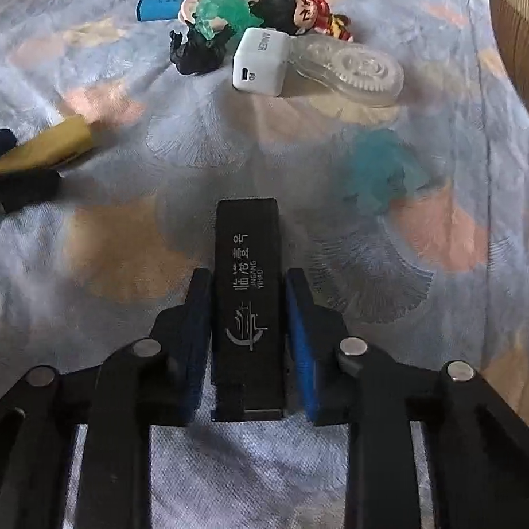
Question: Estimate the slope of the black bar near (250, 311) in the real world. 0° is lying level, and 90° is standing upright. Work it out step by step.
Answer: Ends: upper (249, 198); lower (251, 422)
Axis, lower to upper (right, down, forward): x=-0.03, y=-0.93, z=0.37
Up: x=0.08, y=-0.38, z=-0.92
Result: 1°

